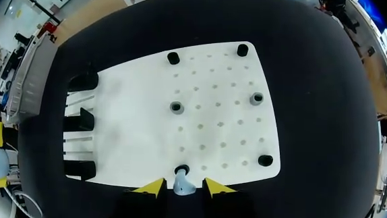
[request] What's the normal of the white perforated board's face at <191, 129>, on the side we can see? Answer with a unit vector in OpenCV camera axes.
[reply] (-0.12, -0.27, -0.96)
